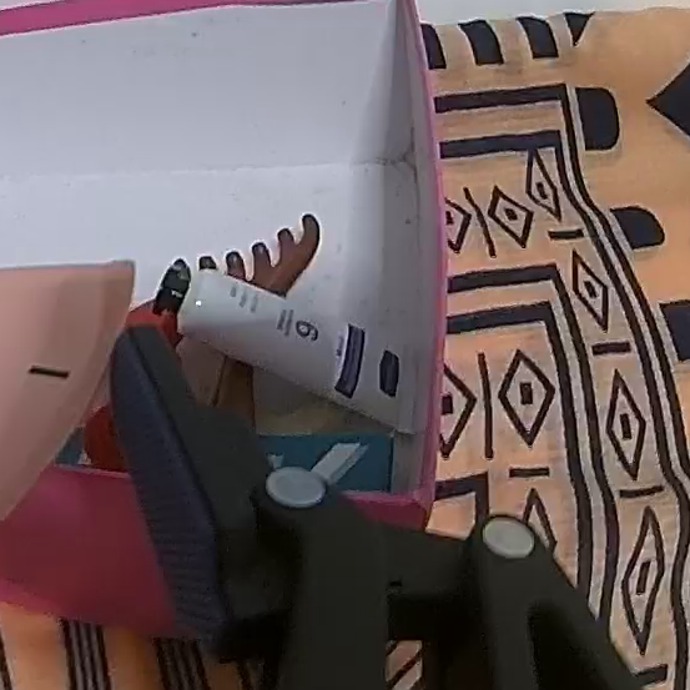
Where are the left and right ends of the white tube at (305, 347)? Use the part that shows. (184, 290) and (425, 402)
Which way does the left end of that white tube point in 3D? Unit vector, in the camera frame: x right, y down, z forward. x=-0.85, y=-0.40, z=-0.34
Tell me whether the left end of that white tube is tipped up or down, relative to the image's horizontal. Up
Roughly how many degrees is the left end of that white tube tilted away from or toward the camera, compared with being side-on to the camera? Toward the camera by 18 deg
